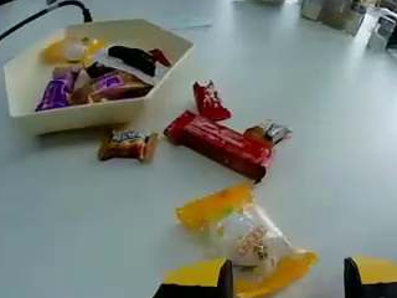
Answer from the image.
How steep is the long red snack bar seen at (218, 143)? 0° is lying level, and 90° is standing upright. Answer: 1 deg
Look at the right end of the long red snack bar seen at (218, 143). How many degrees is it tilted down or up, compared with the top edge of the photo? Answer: down by 25 deg
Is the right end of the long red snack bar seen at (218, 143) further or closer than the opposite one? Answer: closer
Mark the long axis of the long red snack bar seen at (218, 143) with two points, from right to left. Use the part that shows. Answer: (268, 165) and (169, 120)
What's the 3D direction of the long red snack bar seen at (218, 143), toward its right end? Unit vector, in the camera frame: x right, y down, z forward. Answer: (0.84, 0.40, -0.37)
